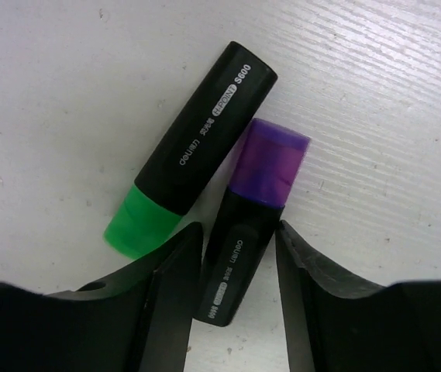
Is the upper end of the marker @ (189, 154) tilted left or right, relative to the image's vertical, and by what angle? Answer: Right by 33 degrees.
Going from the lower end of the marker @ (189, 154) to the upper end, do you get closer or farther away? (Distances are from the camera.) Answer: Closer.
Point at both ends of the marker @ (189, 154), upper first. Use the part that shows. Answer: (254, 55) and (125, 254)
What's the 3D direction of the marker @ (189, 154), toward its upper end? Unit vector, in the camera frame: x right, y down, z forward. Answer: [0.55, -0.80, -0.25]
